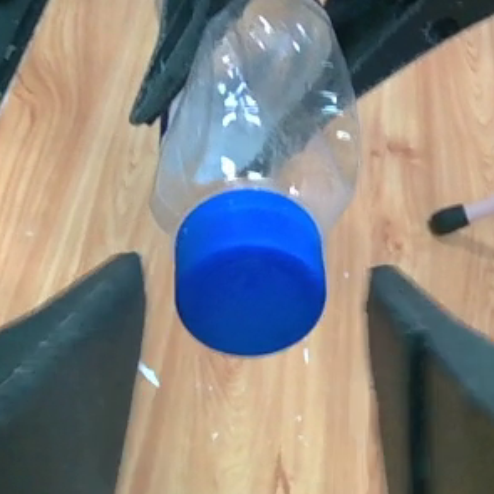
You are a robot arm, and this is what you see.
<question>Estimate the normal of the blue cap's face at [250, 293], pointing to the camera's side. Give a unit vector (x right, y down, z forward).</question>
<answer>x=0.03, y=0.55, z=-0.83</answer>
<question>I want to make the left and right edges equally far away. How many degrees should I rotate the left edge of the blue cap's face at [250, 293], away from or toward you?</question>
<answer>Turn it away from me by 2 deg</answer>
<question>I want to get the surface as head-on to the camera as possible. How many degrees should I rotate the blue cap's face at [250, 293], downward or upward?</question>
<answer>Turn it upward by 37 deg</answer>
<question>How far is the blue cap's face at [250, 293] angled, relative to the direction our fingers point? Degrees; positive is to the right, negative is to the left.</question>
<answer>5</answer>
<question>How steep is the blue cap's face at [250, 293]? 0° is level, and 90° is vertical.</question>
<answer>64 deg</answer>
